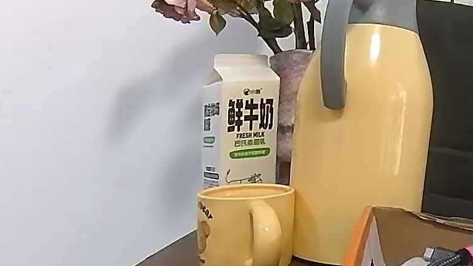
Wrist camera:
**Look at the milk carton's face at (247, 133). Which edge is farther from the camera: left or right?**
The right edge

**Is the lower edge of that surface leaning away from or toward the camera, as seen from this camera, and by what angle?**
0 degrees

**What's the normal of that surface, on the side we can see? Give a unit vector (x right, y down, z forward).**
x=0.35, y=-0.01, z=-0.94

